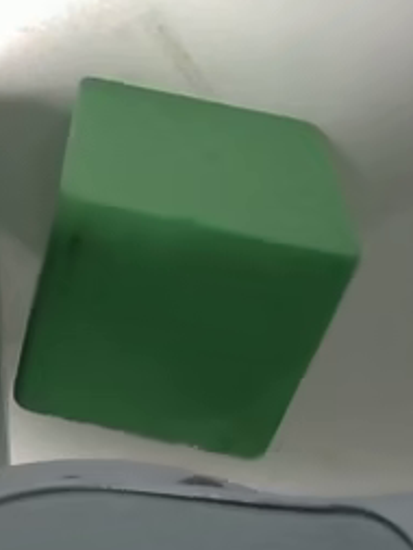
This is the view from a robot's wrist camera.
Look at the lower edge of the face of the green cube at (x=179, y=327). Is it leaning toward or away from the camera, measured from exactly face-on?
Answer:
Away.
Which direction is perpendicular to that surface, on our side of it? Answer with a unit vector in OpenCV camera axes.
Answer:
[0.08, 0.53, -0.85]
